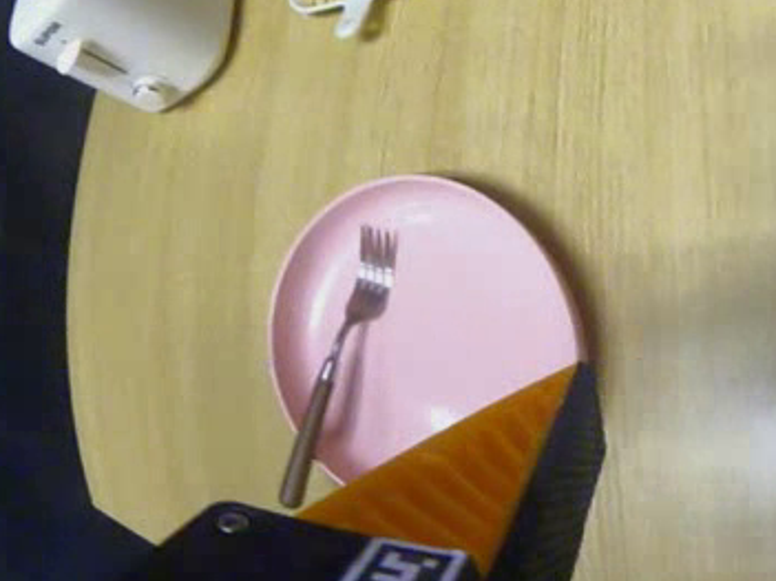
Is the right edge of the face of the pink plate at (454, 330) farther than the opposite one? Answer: no
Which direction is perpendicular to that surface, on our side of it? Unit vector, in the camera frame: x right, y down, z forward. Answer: [-0.63, -0.02, -0.77]
